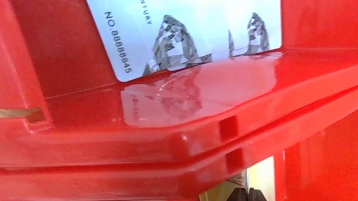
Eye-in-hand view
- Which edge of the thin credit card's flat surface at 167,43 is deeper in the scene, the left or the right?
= right
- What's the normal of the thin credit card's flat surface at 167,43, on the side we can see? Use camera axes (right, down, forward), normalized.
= (0.51, 0.10, -0.85)
